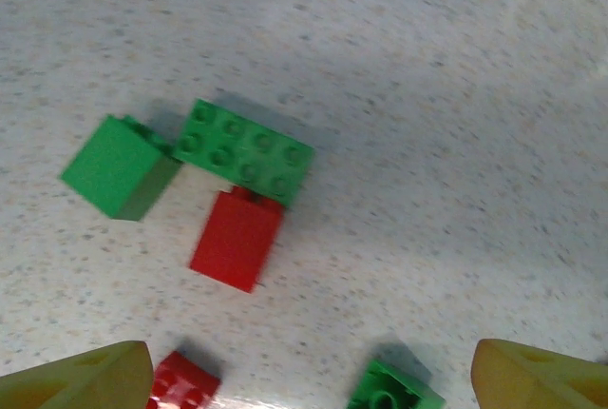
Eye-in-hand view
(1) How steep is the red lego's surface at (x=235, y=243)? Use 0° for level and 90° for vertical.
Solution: 0 deg
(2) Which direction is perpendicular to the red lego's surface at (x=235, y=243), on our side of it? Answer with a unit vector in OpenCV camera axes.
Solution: x=0.00, y=-0.09, z=-1.00
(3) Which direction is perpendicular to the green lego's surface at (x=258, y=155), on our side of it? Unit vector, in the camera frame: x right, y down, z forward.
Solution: x=0.01, y=-0.06, z=-1.00
